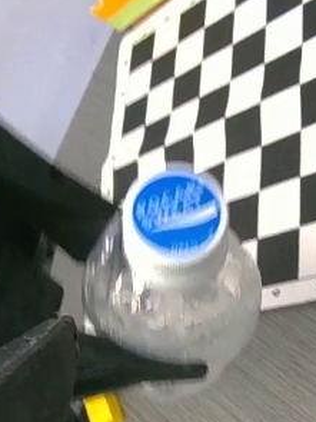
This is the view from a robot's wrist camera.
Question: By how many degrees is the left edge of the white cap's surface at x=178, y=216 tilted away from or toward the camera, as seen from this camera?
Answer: 2° away

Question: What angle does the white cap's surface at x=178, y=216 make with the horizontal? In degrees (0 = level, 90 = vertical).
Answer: 46°

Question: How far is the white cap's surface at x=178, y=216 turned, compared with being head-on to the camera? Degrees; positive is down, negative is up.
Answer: -19

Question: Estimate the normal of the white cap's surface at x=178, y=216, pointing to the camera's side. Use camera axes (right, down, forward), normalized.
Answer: (-0.07, -0.33, -0.94)

